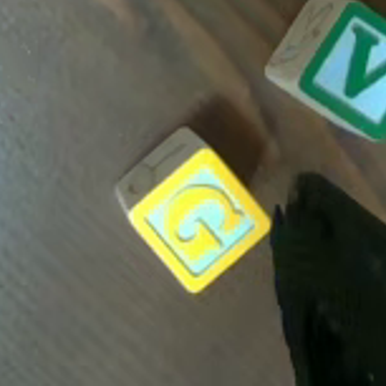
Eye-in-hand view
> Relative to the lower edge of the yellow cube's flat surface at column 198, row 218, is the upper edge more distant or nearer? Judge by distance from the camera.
nearer
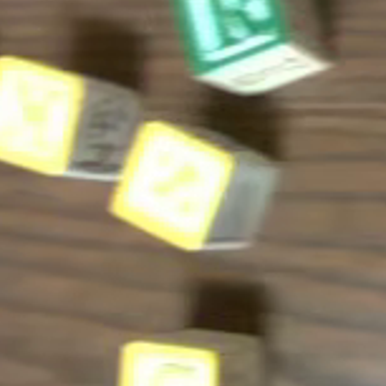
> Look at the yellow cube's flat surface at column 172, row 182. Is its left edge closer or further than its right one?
further
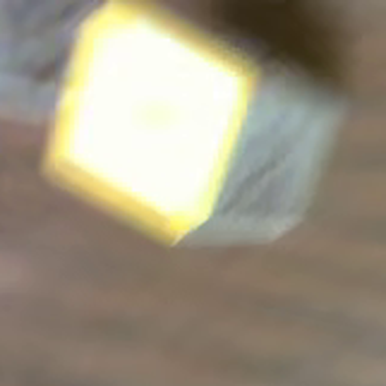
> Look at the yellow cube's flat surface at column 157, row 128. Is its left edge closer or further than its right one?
further
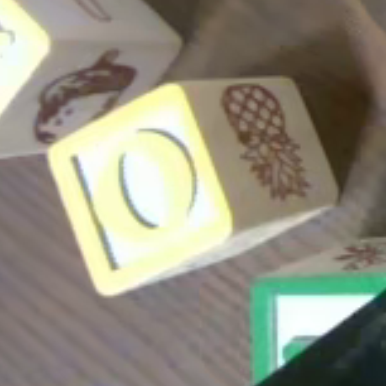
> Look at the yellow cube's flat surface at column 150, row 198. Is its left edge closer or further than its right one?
further
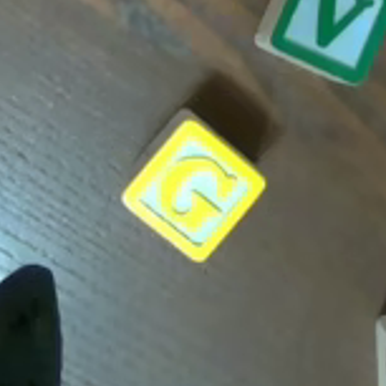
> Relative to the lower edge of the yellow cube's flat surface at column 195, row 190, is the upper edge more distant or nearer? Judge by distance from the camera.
nearer
